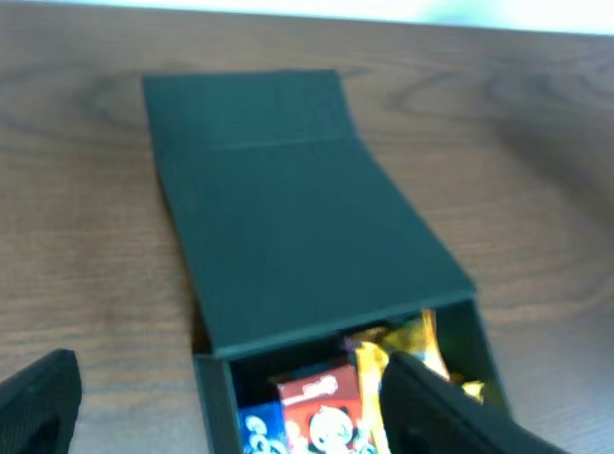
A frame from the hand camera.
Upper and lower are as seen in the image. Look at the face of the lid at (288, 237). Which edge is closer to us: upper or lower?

Lower

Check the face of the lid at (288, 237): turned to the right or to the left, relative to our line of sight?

Right

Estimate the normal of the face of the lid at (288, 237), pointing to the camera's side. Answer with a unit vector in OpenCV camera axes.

x=0.28, y=-0.67, z=-0.69

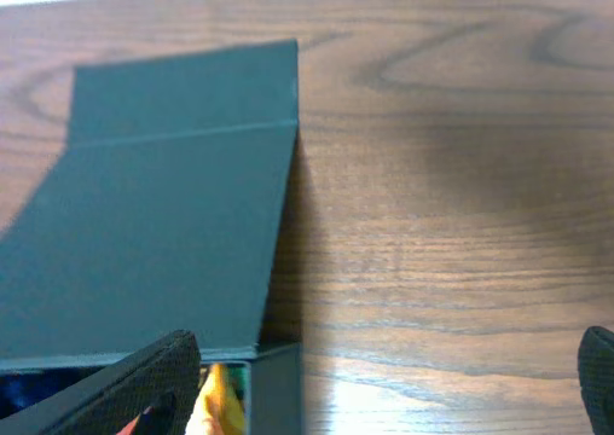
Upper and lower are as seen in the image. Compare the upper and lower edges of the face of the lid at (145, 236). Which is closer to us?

Lower

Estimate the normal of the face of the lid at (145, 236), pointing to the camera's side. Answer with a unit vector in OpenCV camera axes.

x=-0.24, y=-0.63, z=-0.74

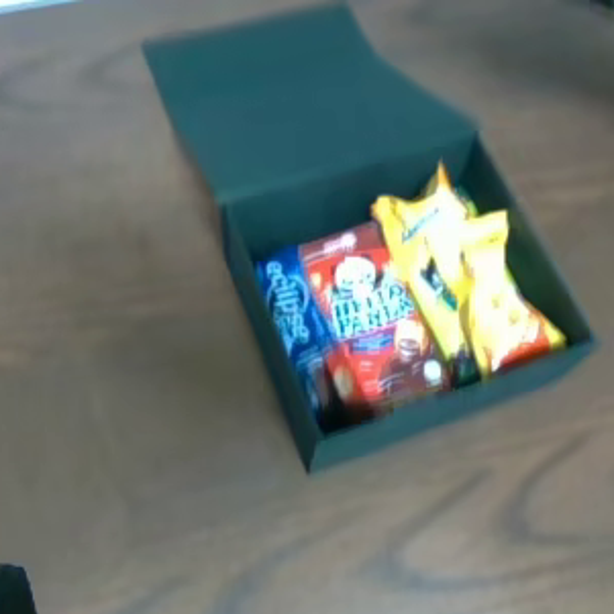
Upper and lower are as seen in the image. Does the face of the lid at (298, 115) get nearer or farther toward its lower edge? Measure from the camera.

Nearer

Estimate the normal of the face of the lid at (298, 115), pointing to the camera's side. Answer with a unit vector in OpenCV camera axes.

x=-0.11, y=-0.79, z=-0.61

